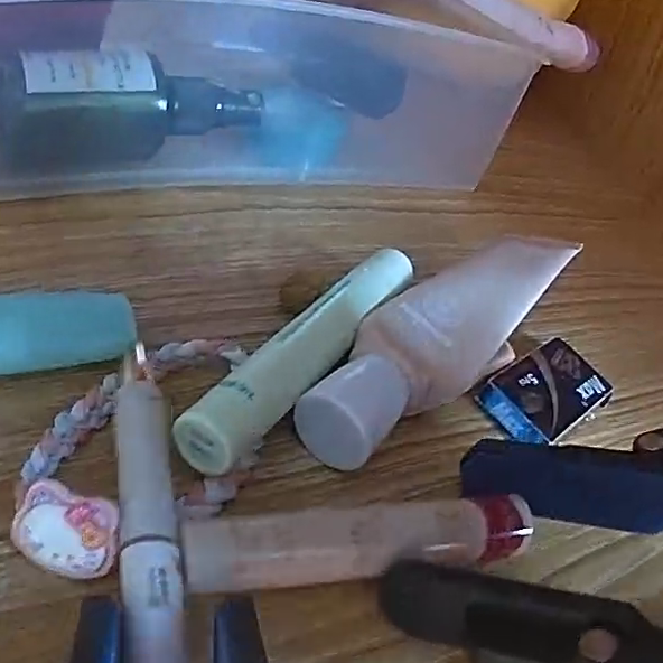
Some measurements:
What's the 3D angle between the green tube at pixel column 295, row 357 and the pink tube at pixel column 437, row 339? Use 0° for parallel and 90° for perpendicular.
9 degrees
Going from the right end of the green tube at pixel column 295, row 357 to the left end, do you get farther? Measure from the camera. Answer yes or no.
no
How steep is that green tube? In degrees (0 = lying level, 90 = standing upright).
2 degrees
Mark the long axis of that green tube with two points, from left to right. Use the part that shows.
column 188, row 463 and column 401, row 251
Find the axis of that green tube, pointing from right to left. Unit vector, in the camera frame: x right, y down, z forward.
x=-0.48, y=0.48, z=-0.73
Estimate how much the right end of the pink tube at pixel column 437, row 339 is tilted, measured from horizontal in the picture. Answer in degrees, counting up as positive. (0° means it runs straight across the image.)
40
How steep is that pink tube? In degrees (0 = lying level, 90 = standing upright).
1 degree
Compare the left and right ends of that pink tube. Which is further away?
right
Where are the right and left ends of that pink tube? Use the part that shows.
column 566, row 230 and column 305, row 446
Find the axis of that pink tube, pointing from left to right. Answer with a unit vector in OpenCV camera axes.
x=0.59, y=-0.39, z=0.70
